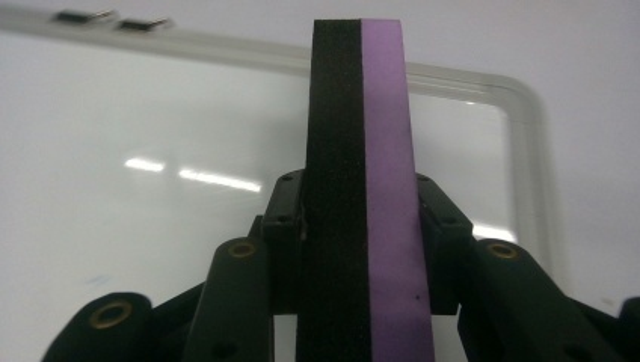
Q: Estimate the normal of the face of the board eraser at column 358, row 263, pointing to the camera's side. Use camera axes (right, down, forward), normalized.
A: [0.01, -0.43, -0.90]
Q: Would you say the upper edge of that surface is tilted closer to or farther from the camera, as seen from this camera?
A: farther
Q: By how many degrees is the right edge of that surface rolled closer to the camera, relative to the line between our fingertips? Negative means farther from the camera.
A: 0
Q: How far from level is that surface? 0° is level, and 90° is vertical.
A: 2 degrees
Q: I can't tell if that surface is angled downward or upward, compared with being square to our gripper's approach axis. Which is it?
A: up
